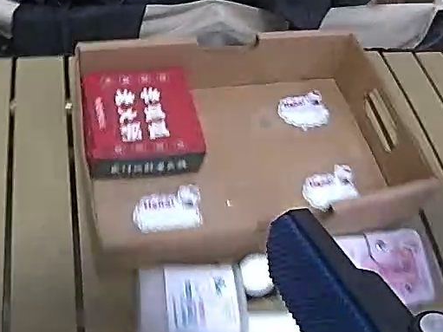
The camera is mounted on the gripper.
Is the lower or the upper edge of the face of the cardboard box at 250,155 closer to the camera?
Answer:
Lower
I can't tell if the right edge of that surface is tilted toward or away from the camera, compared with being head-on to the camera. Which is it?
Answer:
Away
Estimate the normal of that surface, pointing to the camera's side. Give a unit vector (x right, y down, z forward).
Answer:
[0.21, -0.57, -0.80]
